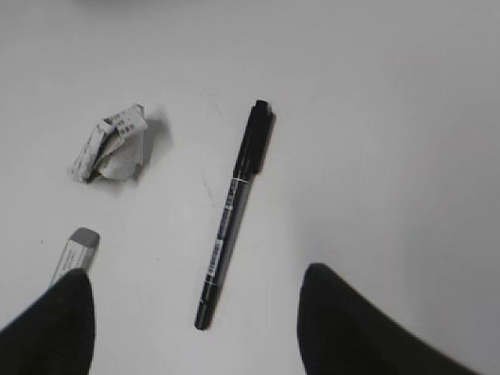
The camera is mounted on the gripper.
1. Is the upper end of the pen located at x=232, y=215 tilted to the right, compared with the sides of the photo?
yes
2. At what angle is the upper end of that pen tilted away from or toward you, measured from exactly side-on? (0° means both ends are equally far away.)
away by 2°
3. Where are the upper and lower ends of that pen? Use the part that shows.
x=265, y=101 and x=199, y=329
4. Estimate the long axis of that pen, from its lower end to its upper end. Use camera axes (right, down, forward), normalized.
[0.27, -0.96, 0.11]
